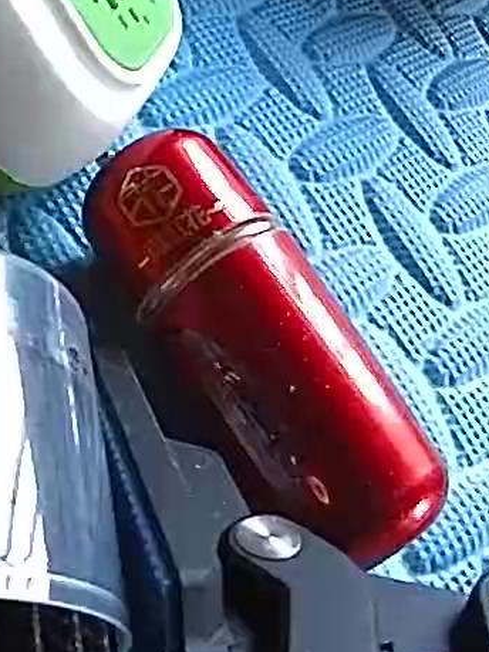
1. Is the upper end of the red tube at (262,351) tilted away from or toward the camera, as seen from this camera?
away from the camera
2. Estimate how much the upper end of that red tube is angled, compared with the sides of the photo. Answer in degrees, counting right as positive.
-34
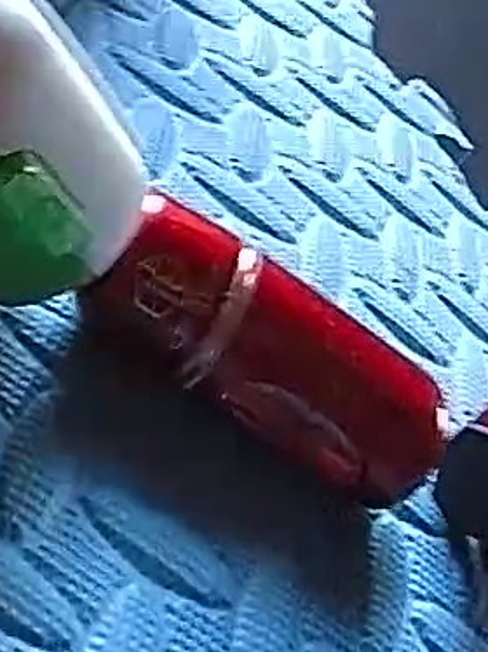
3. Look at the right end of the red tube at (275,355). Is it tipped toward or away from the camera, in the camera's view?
away from the camera
